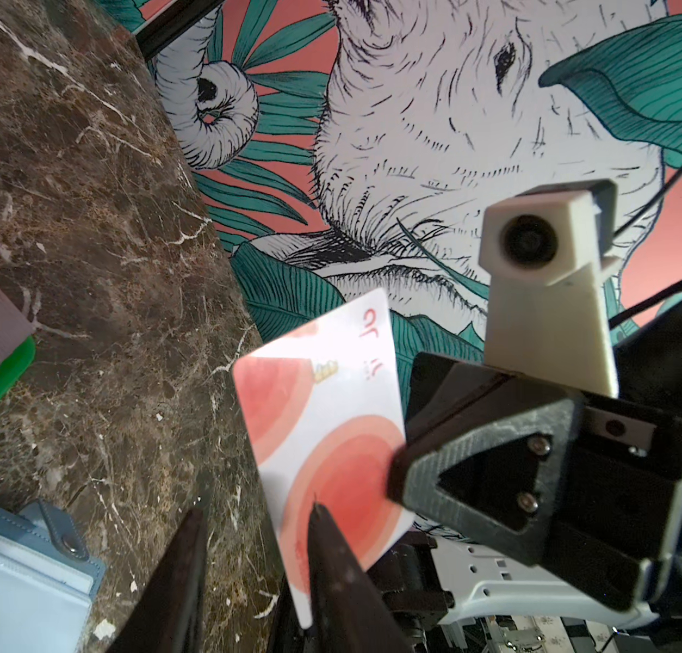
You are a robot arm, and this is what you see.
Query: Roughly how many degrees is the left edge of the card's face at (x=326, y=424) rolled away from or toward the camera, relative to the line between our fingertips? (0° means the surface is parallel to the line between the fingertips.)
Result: toward by 26 deg
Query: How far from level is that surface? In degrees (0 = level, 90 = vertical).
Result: 51 deg
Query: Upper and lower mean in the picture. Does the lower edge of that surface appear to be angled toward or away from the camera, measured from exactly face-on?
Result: away
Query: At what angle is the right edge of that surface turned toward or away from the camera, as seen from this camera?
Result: away by 39 deg
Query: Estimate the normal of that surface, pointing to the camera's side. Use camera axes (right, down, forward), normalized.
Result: (0.63, 0.16, -0.76)
